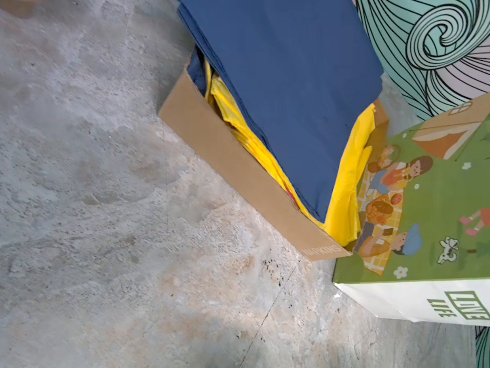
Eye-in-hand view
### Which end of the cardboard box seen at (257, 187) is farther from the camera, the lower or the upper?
Lower.

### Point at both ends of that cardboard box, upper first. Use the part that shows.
(166, 92) and (336, 268)

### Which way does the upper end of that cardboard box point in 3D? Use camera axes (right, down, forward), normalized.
(-0.70, -0.65, -0.28)

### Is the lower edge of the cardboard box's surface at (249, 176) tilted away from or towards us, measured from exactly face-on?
Away.

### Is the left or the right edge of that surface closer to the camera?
Right.

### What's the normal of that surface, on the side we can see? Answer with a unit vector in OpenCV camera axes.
(-0.49, 0.73, -0.48)

